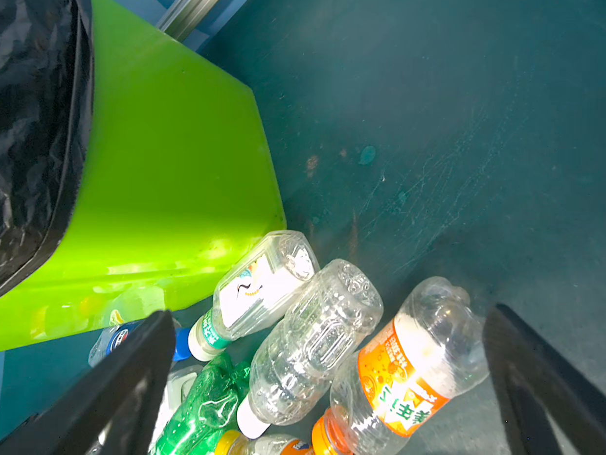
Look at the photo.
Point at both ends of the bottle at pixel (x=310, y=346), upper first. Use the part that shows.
(x=362, y=272) and (x=246, y=437)

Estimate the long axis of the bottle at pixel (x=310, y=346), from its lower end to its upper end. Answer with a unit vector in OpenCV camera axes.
[0.56, -0.76, -0.33]

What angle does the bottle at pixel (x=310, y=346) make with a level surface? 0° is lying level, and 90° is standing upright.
1 degree

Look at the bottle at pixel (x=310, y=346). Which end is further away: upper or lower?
Lower

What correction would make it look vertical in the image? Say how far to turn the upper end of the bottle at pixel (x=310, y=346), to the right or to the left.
Turn it left by 35 degrees

